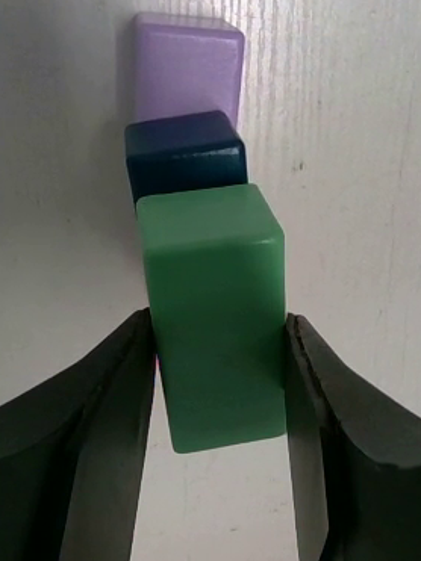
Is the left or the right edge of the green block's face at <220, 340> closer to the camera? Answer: left
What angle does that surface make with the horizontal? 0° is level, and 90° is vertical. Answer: 1 degree
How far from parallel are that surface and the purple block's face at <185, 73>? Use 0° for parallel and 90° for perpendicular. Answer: 2 degrees
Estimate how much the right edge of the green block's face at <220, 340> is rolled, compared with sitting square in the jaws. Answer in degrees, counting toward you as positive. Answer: -10
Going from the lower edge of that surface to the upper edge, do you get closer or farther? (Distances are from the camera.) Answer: closer
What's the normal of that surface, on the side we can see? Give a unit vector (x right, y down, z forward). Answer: x=0.12, y=0.50, z=-0.86
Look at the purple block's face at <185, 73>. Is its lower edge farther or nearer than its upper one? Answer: farther
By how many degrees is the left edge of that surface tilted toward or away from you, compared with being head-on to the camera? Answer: toward by 6 degrees
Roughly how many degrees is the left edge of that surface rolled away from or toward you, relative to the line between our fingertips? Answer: toward by 12 degrees
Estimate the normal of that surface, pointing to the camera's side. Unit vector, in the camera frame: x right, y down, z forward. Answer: x=0.14, y=0.47, z=-0.87
